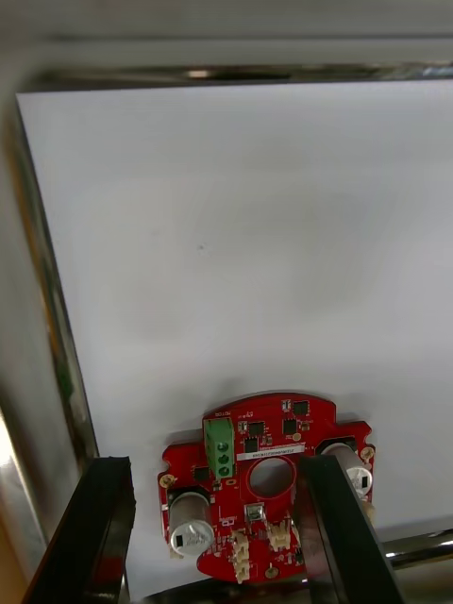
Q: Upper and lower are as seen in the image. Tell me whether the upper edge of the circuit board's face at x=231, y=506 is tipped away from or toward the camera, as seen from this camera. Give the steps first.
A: Normal (right, down, forward): x=0.17, y=0.22, z=-0.96
Result: Toward
